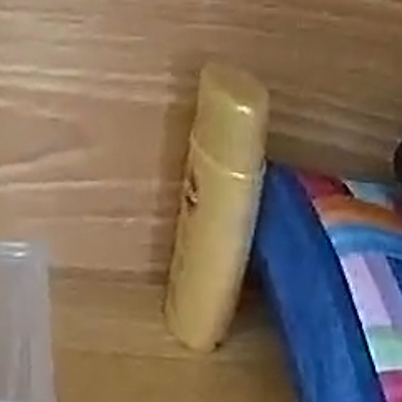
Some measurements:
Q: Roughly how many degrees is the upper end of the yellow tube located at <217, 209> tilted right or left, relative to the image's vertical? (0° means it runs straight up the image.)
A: Right by 9 degrees
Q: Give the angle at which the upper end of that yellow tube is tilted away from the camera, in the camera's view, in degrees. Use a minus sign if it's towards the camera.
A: -28
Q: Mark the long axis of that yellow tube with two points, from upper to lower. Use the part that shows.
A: <235, 66> and <190, 351>
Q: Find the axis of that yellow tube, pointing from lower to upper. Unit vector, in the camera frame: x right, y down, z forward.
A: [0.16, -0.87, -0.46]
